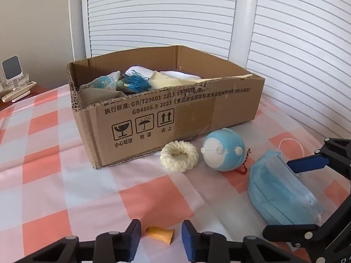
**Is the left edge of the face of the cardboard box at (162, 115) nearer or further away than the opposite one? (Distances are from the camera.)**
Nearer.

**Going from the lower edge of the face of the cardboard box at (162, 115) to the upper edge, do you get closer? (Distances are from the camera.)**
Yes.

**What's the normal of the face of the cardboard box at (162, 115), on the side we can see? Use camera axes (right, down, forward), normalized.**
x=0.50, y=0.52, z=-0.69

